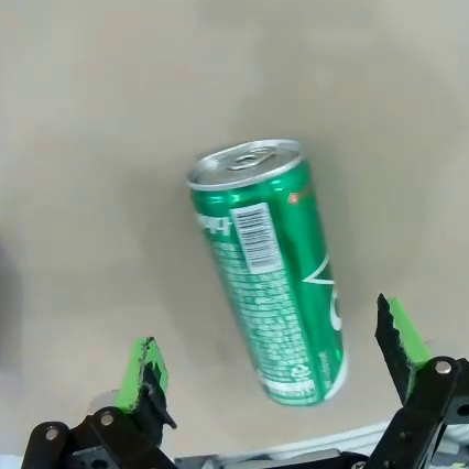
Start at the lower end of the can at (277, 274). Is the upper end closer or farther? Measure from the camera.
Closer.
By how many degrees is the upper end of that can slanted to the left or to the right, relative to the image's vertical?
Left by 15 degrees.
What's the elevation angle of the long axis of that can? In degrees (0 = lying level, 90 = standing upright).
1 degree.
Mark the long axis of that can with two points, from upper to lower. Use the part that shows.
(240, 144) and (312, 404)
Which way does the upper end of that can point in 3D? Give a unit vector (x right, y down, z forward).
(-0.27, -0.87, -0.42)
